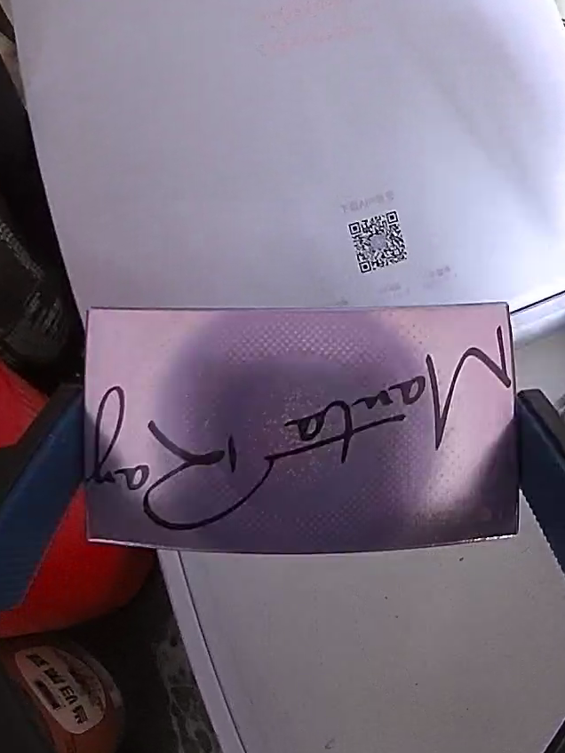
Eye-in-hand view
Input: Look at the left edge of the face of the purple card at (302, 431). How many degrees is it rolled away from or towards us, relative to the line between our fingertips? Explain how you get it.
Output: Normal (right, down, forward): [-0.01, -0.04, -1.00]
Line between the fingertips: [1.00, 0.01, -0.01]
Result: 0°.
